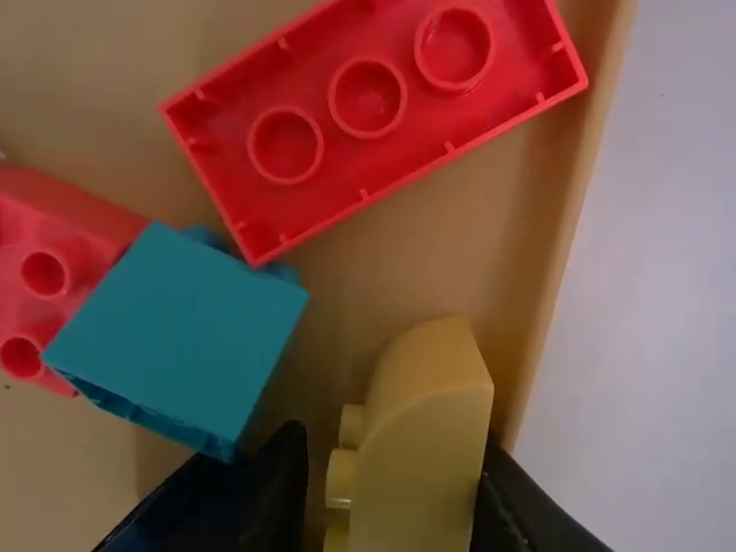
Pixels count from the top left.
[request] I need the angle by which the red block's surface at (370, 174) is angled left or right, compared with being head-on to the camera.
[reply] Left by 5 degrees.
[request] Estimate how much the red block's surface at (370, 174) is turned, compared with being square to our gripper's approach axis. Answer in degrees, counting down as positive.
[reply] -14
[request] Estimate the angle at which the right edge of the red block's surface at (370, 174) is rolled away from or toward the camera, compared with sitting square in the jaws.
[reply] Toward the camera by 4 degrees.
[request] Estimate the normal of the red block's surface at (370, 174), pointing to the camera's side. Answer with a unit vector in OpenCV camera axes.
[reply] x=-0.09, y=0.20, z=-0.98
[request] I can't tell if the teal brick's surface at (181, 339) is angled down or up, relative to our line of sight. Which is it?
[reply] Up.
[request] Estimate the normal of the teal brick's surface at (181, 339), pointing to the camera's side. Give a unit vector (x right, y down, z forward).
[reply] x=0.23, y=-0.37, z=-0.90
